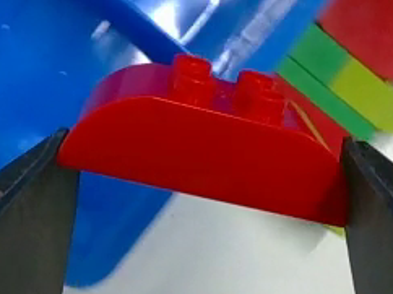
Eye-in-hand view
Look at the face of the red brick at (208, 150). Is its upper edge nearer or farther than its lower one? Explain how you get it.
Normal (right, down, forward): x=0.00, y=0.39, z=-0.92
Result: nearer
